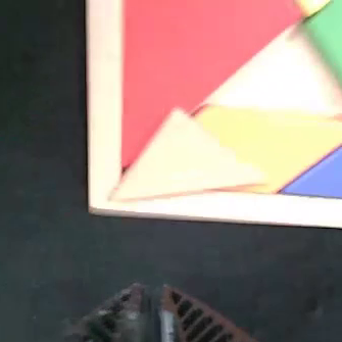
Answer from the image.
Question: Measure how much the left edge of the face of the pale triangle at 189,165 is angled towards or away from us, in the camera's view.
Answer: 3° towards us

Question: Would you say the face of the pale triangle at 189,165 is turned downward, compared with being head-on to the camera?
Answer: yes

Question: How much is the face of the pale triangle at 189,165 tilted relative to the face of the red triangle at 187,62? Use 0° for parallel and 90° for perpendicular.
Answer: 1°

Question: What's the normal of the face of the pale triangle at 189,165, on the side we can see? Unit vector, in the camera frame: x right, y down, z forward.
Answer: x=0.01, y=0.28, z=-0.96

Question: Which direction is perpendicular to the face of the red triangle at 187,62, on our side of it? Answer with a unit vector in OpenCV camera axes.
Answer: x=0.00, y=0.27, z=-0.96

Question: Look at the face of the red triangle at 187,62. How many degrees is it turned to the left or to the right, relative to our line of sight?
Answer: 2° to the right

